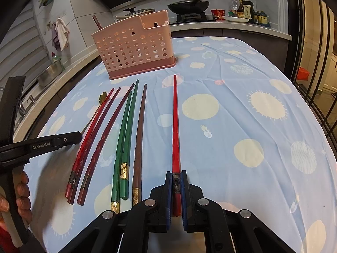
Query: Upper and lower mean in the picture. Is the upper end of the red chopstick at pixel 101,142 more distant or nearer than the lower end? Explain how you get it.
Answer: Ends: upper 134,83; lower 79,205
Axis, lower to upper (right, down, forward): (0.14, -0.74, 0.66)
Result: More distant
